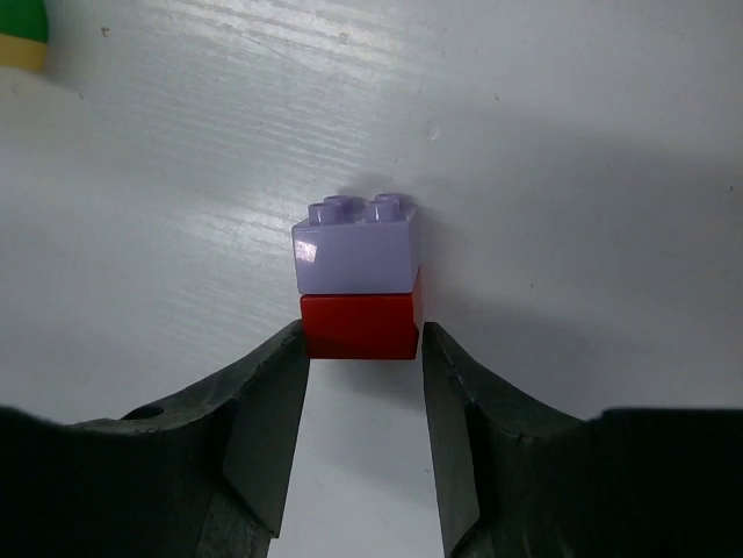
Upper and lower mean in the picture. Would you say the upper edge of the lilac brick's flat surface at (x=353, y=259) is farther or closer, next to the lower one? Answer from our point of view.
closer
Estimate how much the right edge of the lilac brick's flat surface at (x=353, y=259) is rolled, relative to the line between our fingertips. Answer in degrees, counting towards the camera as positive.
8
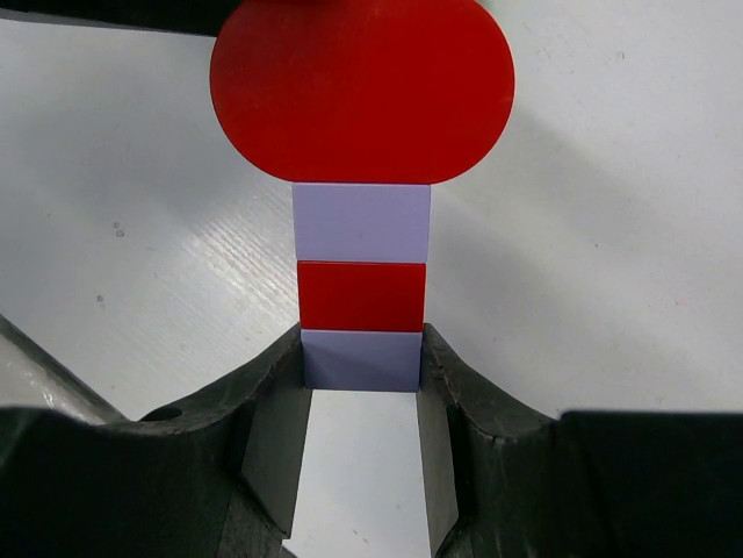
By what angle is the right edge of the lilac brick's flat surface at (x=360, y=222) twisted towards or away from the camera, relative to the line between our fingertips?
0°
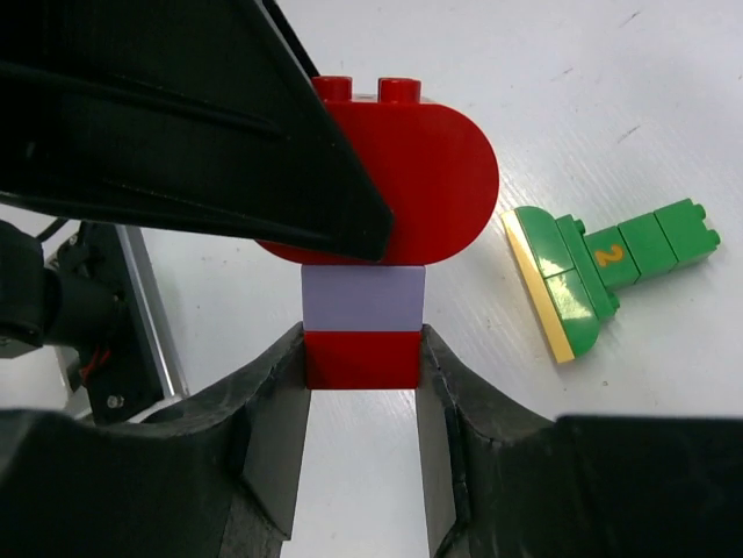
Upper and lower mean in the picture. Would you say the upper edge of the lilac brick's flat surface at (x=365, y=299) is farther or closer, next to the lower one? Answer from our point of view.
closer
